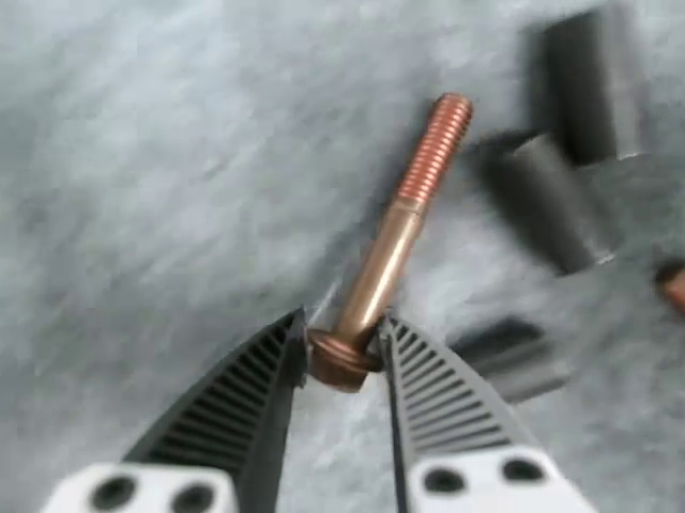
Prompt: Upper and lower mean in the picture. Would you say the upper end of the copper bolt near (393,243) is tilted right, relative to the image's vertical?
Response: yes

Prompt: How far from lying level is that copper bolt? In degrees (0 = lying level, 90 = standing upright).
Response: 16°

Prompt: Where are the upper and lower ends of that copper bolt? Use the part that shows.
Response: (461,95) and (329,385)

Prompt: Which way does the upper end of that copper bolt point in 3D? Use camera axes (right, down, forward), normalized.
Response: (0.42, -0.91, 0.06)

